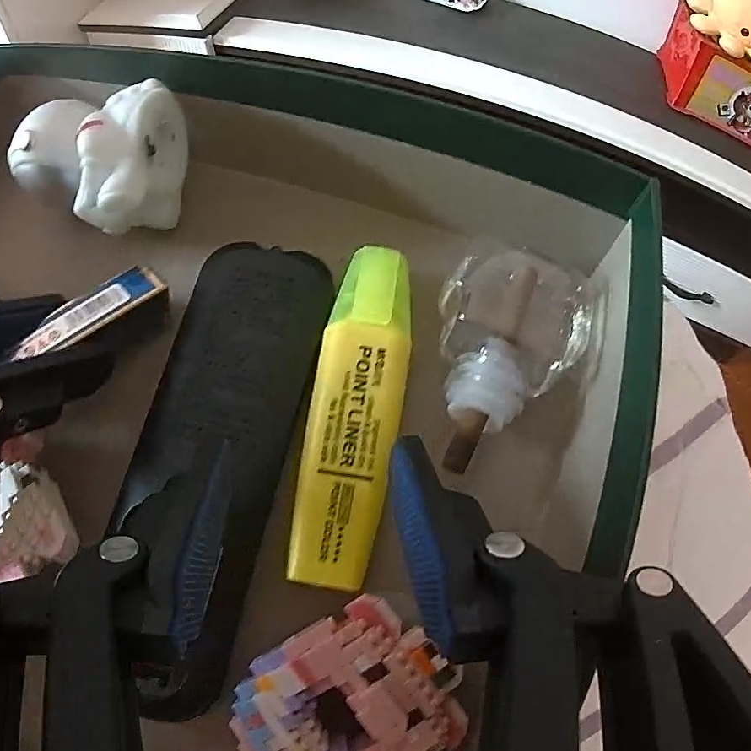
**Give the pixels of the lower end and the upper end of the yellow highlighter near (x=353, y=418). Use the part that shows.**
(x=321, y=588) and (x=381, y=246)

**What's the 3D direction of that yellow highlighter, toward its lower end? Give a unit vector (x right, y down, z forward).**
x=-0.15, y=0.94, z=-0.31

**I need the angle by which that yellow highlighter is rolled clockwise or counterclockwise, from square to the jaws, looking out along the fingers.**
14 degrees clockwise

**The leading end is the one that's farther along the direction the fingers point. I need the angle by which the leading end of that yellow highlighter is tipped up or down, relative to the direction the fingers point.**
52 degrees up

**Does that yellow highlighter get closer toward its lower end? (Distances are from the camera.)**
yes

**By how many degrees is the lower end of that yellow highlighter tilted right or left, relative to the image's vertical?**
10 degrees left

